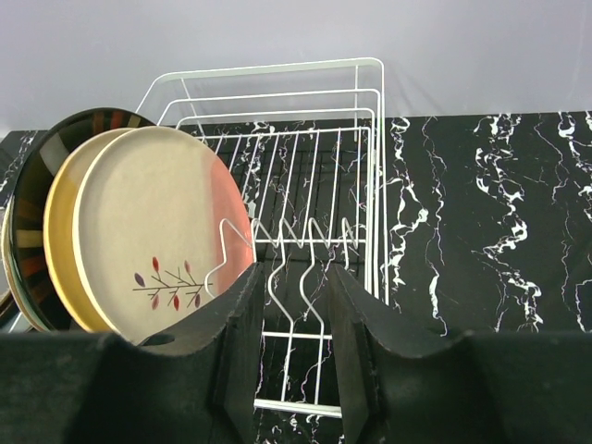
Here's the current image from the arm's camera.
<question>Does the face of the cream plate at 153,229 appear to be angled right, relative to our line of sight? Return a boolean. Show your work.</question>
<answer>Normal (right, down, forward): [0.88, -0.15, -0.45]
Result: True</answer>
